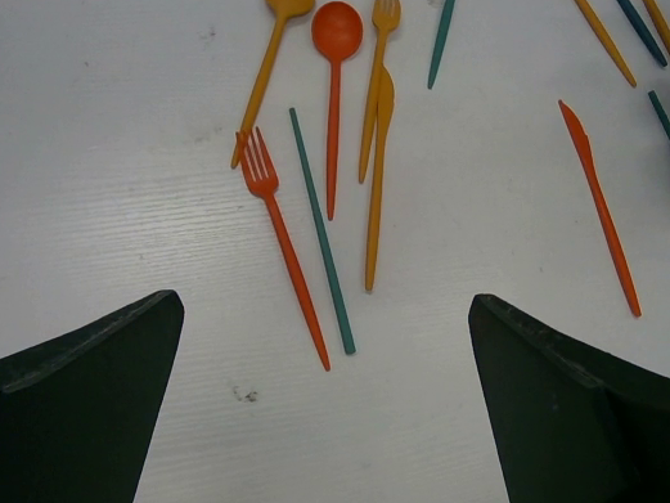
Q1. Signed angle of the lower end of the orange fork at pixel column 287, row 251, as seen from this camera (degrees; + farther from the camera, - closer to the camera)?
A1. -12

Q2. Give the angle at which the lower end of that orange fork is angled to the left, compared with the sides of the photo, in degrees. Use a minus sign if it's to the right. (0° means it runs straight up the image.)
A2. -20

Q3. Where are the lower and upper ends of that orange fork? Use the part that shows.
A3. column 330, row 369 and column 244, row 131

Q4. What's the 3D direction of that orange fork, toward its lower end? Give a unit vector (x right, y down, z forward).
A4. x=0.35, y=0.92, z=-0.16

